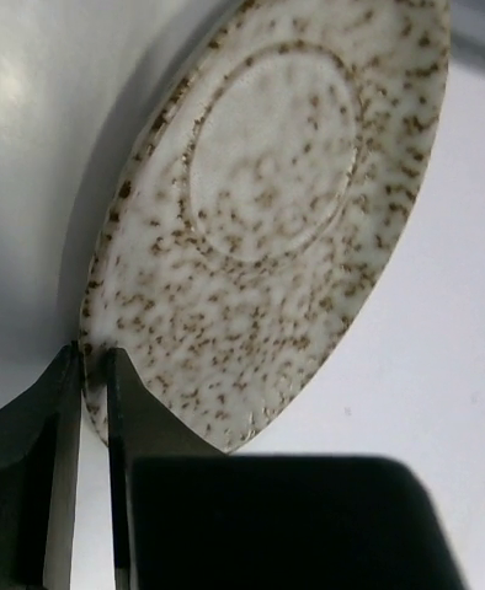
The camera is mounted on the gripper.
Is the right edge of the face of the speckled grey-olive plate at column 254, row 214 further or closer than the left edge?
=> further
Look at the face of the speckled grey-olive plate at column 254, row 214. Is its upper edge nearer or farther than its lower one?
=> nearer
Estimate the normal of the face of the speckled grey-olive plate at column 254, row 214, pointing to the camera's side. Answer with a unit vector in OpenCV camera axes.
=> (0.59, 0.42, -0.69)
